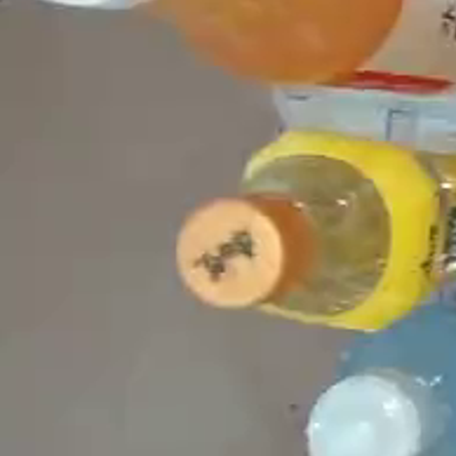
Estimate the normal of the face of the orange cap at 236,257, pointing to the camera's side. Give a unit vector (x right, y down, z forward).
(-0.48, 0.06, -0.87)
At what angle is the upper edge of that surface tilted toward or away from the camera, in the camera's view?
toward by 6°
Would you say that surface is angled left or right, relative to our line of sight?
left
